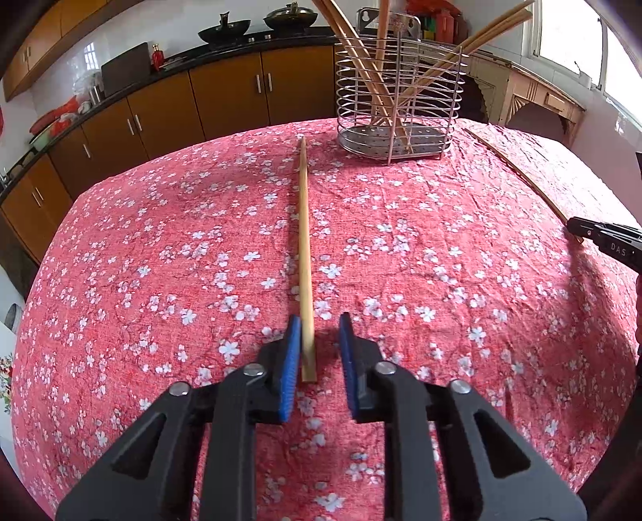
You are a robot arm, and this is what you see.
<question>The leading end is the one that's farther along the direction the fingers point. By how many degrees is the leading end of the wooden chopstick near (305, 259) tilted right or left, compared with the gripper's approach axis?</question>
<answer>left by 4 degrees</answer>
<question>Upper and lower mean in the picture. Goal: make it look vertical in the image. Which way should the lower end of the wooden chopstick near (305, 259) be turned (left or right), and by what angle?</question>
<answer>turn it left by 2 degrees</answer>
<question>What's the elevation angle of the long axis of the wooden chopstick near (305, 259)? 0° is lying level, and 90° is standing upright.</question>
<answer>0 degrees</answer>
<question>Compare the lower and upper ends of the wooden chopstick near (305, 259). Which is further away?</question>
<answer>upper</answer>
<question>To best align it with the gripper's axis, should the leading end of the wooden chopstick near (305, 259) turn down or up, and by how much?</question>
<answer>turn it down by 36 degrees</answer>
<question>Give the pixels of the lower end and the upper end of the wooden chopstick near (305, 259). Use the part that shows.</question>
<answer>(309, 382) and (303, 136)</answer>
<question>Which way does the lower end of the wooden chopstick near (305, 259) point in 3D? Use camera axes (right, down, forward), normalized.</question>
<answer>[0.06, 0.78, -0.62]</answer>
